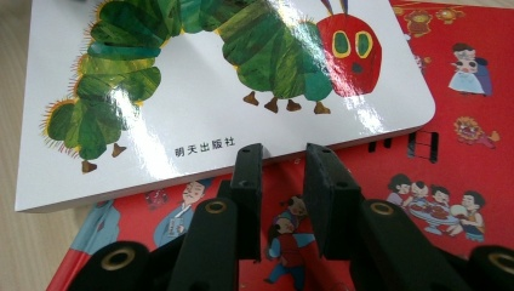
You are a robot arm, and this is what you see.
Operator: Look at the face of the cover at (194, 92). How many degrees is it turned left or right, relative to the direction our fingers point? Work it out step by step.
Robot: Normal (right, down, forward): (-0.06, -0.29, -0.95)
Fingers: (-0.01, -0.31, 0.95)
Result: 5° left
